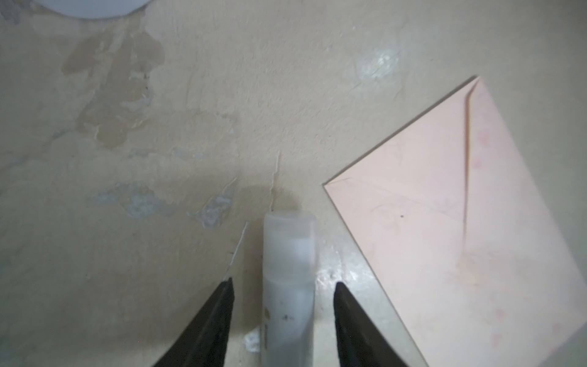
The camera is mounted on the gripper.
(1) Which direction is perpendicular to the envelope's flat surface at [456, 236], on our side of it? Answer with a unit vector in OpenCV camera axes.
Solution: x=0.15, y=0.03, z=-0.99
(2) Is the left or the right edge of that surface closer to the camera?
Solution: left
